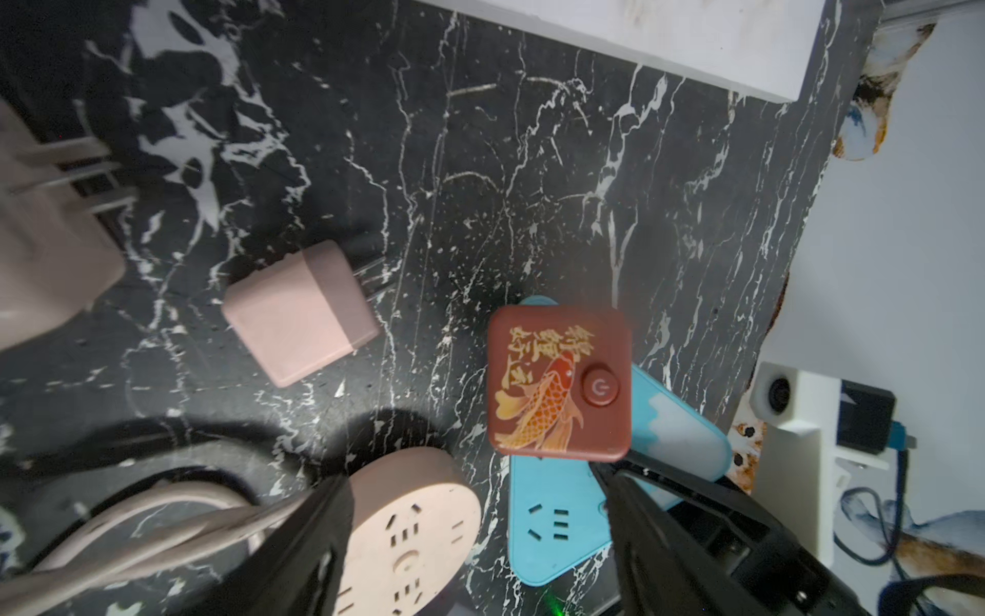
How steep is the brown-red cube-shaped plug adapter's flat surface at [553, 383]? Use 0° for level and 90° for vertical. 40 degrees
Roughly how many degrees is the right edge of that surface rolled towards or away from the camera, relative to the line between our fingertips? 2 degrees towards
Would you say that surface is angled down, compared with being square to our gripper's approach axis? no
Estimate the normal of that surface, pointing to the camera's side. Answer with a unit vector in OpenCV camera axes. [0.00, -0.08, -1.00]
